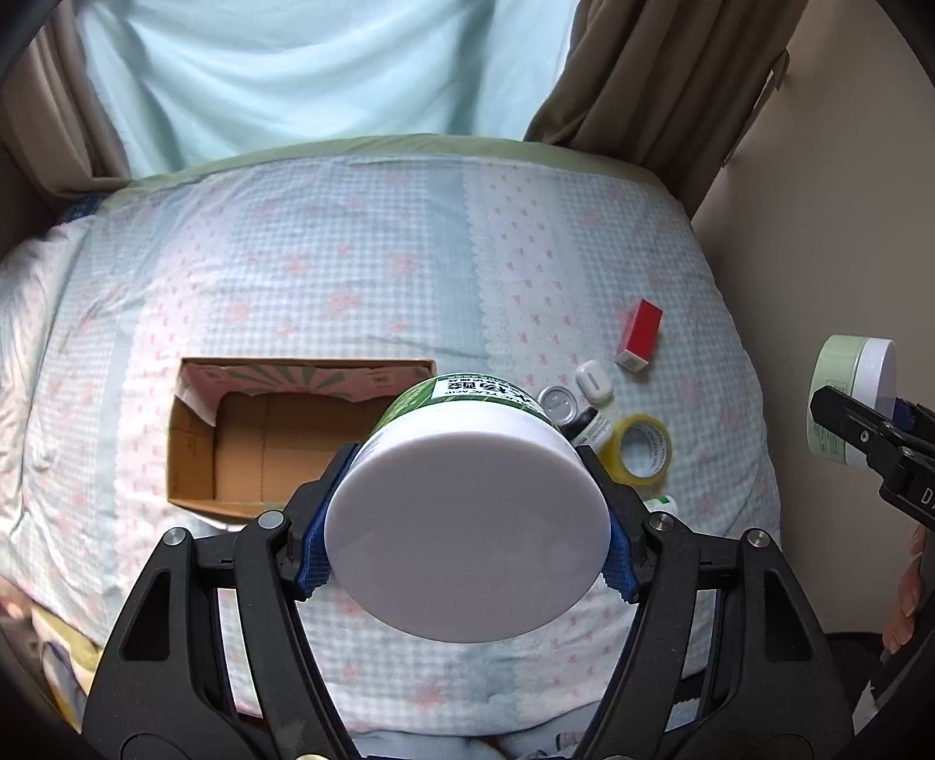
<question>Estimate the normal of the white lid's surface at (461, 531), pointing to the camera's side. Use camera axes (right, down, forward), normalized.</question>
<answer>(0.02, 0.15, -0.99)</answer>
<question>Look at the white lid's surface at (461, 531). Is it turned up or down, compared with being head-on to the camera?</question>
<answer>Down</answer>
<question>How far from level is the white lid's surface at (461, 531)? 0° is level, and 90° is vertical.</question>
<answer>28 degrees</answer>
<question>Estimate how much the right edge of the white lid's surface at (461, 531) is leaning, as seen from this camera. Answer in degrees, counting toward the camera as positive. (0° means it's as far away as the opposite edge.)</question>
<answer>-1</answer>
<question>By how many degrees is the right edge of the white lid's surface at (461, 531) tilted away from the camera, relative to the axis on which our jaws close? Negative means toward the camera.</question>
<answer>1</answer>
